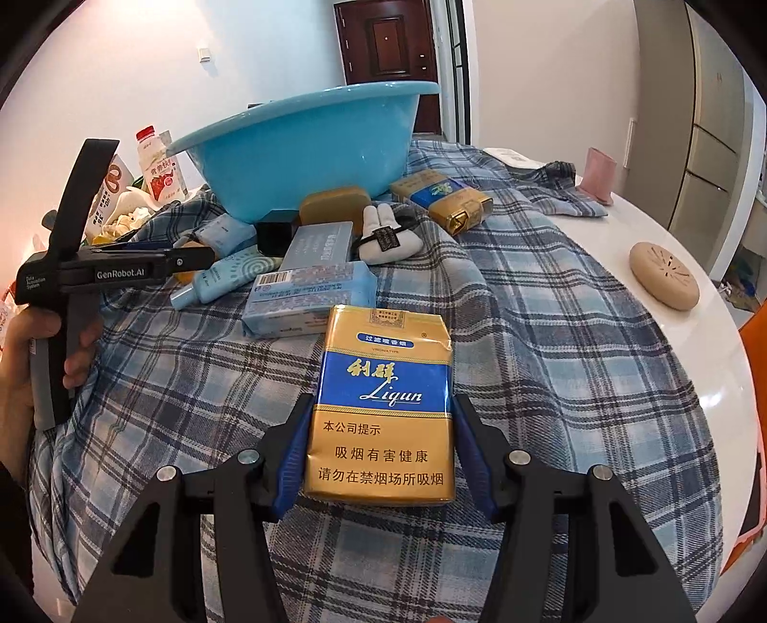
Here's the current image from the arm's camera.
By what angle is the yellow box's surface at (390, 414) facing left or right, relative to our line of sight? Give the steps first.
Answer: Normal (right, down, forward): (0.07, -0.66, -0.75)
Result: 6 degrees right
